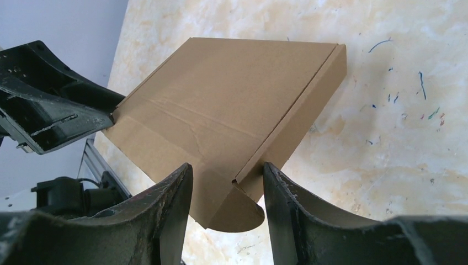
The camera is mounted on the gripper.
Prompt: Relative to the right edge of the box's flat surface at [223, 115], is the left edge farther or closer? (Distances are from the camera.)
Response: Farther

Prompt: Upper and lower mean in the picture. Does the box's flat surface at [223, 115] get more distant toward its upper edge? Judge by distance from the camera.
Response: Yes

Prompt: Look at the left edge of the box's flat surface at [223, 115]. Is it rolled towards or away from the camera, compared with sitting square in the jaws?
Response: Away

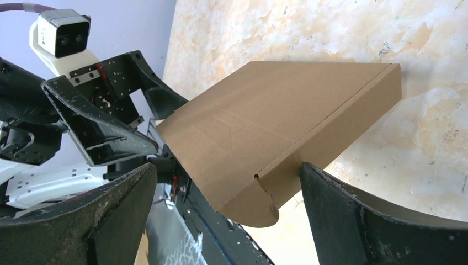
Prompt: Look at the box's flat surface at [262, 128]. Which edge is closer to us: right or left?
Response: Right

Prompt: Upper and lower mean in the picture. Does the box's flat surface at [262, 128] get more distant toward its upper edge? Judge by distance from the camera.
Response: Yes

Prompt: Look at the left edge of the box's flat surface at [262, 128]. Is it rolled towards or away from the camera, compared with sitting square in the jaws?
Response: Away

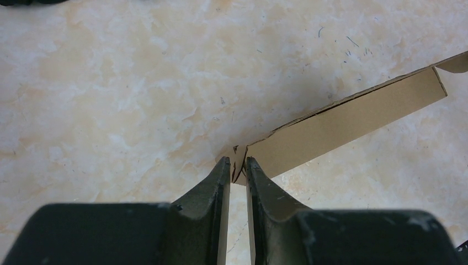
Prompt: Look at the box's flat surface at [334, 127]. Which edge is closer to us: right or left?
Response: Left

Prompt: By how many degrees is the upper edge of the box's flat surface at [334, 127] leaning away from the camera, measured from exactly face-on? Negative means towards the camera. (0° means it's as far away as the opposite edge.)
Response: 3

